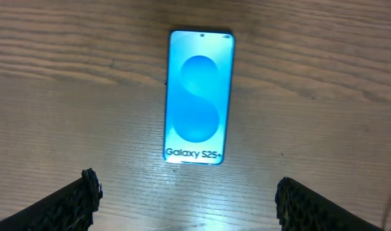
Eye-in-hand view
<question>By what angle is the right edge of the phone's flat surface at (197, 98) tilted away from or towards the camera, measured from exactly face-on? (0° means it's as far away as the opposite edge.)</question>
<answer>2° away</answer>
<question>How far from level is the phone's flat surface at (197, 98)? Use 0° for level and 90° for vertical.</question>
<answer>1°</answer>
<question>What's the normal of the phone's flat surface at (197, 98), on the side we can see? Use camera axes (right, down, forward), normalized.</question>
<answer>(0.02, 0.17, -0.99)</answer>
